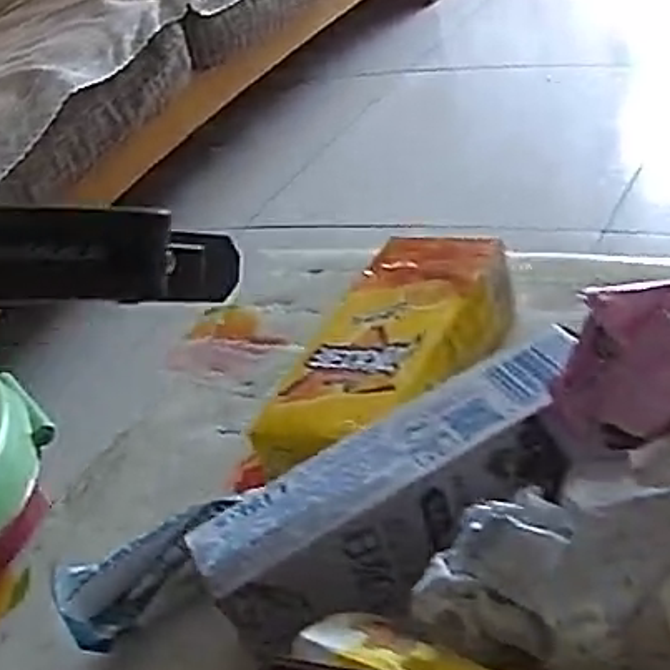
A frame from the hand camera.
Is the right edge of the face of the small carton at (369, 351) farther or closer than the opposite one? closer
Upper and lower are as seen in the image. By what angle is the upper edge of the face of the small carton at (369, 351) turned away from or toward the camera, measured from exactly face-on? away from the camera by 55 deg
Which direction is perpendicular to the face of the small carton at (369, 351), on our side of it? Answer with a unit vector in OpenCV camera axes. x=-0.27, y=-0.80, z=-0.53
